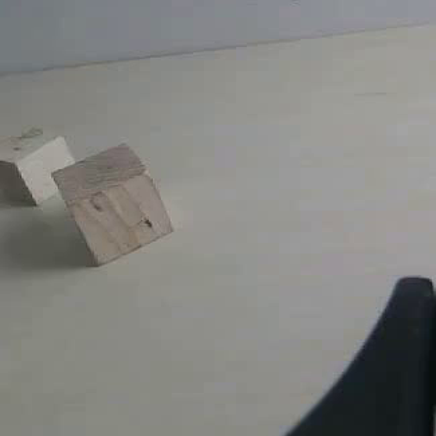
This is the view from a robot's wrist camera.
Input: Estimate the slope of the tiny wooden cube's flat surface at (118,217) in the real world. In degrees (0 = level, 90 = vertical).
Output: 88 degrees.
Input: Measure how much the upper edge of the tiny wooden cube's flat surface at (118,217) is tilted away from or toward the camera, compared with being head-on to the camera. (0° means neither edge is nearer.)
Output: Toward by 30 degrees.
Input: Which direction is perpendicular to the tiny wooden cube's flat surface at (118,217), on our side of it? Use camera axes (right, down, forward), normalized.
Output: (0.37, 0.48, -0.79)
